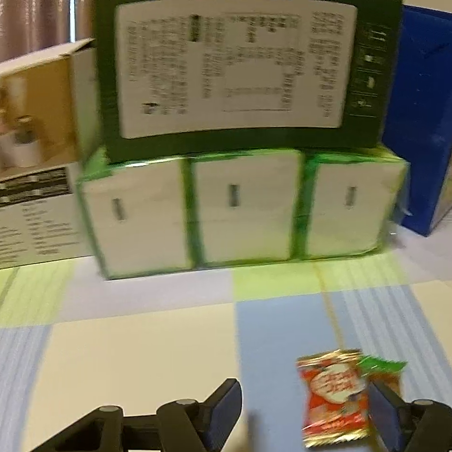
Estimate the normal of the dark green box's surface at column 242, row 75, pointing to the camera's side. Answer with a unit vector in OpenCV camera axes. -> x=0.09, y=0.52, z=-0.85
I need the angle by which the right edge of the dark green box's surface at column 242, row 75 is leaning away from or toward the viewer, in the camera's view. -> 6 degrees away
